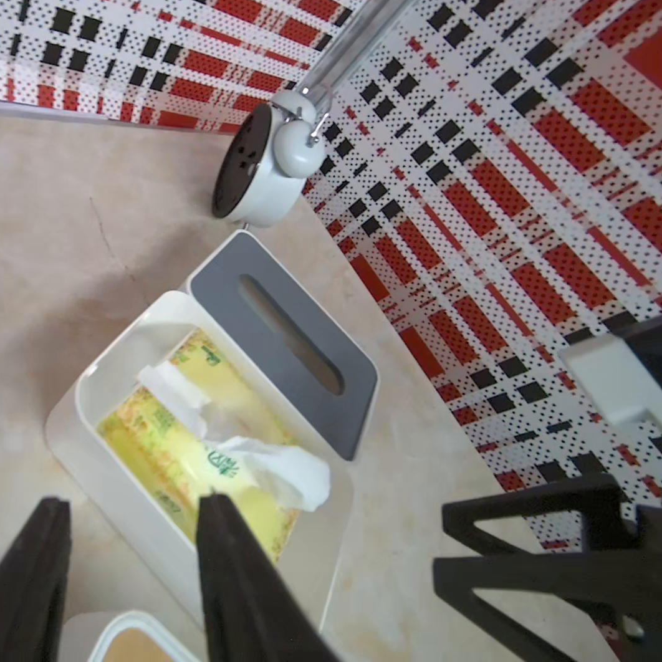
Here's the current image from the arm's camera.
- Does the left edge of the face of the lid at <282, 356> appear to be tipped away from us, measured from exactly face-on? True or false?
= false
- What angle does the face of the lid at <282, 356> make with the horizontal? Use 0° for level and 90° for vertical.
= 1°
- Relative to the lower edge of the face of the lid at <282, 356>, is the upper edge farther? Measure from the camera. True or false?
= true
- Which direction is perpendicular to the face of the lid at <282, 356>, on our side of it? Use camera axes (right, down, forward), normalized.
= (0.73, -0.46, -0.51)
